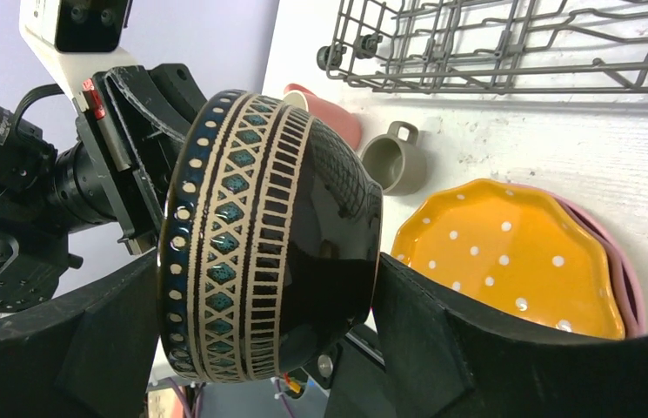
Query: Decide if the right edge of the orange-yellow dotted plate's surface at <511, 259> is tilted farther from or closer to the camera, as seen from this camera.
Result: Closer
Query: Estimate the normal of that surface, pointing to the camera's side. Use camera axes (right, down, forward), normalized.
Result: (-0.81, -0.10, -0.58)
